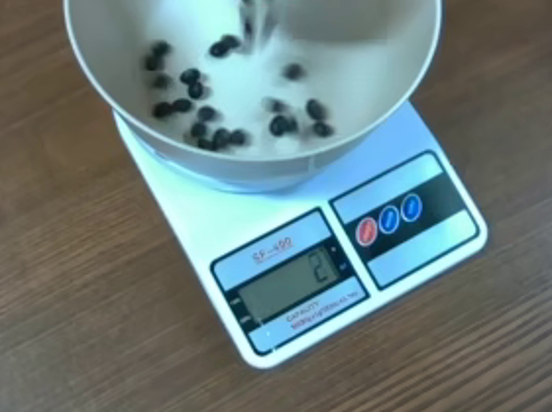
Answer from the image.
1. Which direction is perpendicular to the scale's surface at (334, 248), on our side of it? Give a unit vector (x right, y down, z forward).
x=0.12, y=-0.26, z=-0.96
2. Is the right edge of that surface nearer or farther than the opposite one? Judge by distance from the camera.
Farther
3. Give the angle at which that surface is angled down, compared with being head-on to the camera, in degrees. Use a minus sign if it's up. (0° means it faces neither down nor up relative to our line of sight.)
-12
